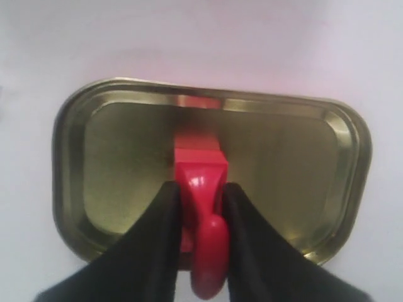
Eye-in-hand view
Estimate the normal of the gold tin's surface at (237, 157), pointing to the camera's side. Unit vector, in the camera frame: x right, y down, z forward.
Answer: (0.12, 0.27, -0.96)
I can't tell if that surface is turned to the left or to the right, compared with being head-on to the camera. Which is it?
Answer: Right.
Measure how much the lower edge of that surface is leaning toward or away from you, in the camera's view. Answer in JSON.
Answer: {"direction": "away", "degrees": 17}
